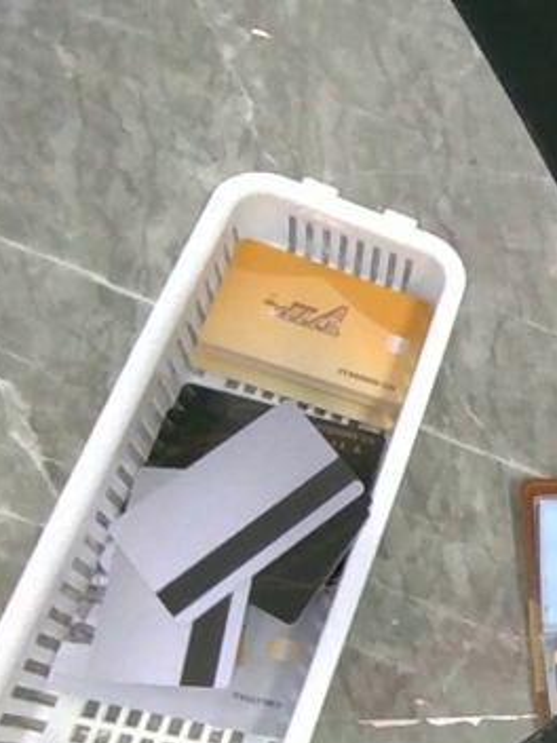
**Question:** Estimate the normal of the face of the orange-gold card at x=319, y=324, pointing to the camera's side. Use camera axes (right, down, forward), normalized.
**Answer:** (-0.02, -0.39, -0.92)

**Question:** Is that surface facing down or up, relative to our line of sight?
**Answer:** up

